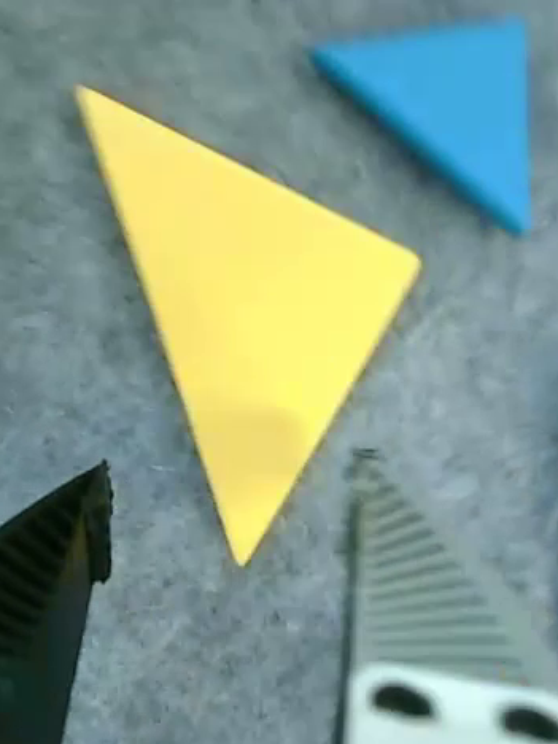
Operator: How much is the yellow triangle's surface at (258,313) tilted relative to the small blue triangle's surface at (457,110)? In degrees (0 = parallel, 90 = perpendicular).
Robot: 2 deg.
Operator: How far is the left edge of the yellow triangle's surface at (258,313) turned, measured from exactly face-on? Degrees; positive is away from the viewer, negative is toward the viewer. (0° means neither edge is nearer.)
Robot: -2
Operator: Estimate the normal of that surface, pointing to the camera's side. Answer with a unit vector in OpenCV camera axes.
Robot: [0.06, 0.18, -0.98]
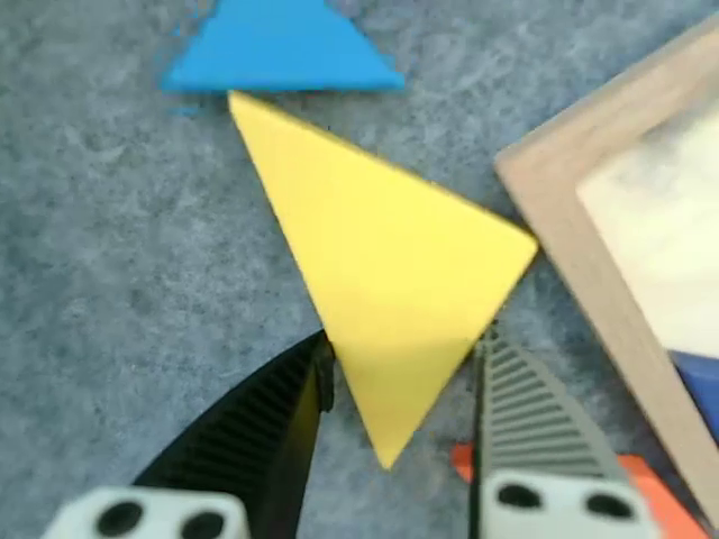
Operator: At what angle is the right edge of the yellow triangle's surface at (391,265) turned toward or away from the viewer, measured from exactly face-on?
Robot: Toward the viewer by 6 deg.
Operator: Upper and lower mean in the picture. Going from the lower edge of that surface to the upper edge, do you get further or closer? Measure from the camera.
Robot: Closer.
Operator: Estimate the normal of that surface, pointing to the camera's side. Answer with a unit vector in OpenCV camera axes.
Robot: [-0.15, 0.40, -0.90]
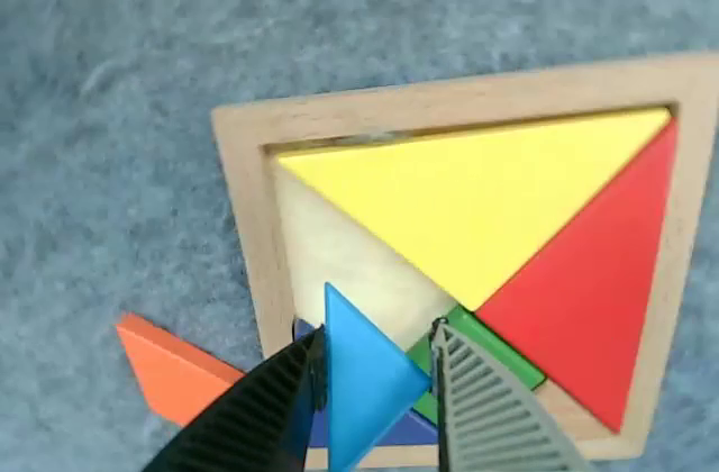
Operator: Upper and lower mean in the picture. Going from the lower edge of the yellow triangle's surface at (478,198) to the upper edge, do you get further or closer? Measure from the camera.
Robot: Closer.
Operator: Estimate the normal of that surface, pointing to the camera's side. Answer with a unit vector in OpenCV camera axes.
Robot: [-0.01, 0.35, -0.94]
